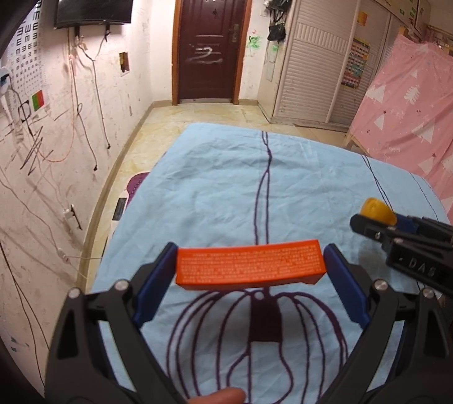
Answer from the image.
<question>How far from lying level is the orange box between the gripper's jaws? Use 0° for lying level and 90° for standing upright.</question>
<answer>7°</answer>
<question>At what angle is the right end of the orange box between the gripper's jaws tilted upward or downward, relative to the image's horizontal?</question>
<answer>Upward by 6°</answer>
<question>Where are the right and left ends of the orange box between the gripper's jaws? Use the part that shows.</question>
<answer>325,256 and 171,271</answer>
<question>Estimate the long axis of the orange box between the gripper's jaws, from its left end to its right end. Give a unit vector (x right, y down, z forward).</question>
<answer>[1.00, -0.07, -0.03]</answer>
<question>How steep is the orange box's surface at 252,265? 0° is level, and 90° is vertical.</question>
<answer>8°</answer>
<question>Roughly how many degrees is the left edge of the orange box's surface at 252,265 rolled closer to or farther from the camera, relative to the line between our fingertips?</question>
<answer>Closer to the camera by 1°</answer>
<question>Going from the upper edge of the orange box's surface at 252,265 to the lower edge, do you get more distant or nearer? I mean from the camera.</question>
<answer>Nearer</answer>
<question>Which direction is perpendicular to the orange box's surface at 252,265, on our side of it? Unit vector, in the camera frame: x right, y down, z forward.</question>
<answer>[-0.07, -0.60, -0.80]</answer>
